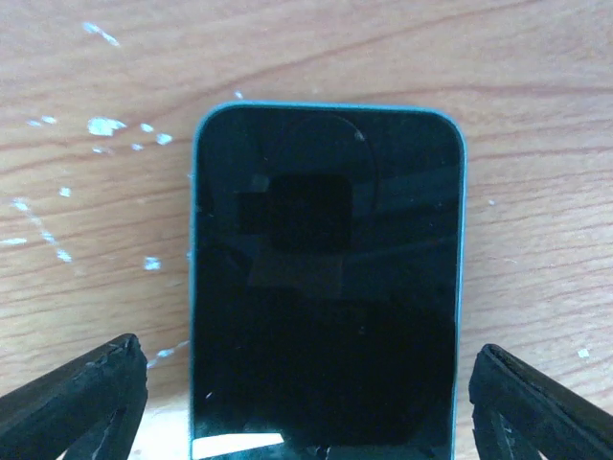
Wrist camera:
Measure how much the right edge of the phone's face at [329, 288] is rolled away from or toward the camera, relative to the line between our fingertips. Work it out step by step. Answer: Normal (right, down, forward): [0.04, 0.04, -1.00]
Line between the fingertips: [1.00, -0.01, -0.02]
Result: 4° away
